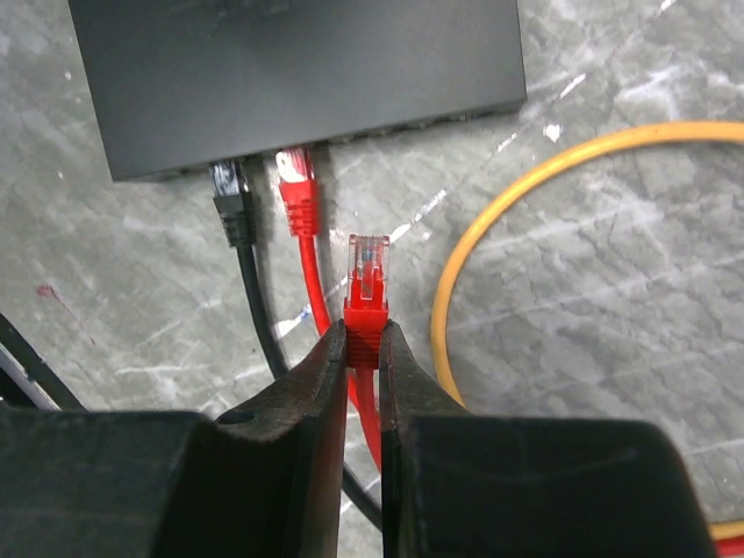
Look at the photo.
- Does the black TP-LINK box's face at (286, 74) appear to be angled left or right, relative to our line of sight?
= left
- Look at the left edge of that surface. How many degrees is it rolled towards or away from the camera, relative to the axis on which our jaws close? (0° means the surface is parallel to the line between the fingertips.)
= away by 10 degrees
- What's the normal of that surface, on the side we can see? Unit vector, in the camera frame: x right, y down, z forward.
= [-0.20, 0.20, -0.96]
